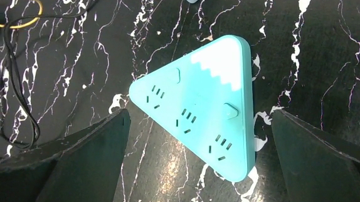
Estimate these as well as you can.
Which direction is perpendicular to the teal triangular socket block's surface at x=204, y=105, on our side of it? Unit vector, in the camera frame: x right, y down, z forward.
(-0.49, 0.11, -0.86)
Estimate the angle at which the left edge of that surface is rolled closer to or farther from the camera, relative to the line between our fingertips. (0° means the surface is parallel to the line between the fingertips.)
24° farther from the camera
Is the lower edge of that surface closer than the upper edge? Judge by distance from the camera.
No
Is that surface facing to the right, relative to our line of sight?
No
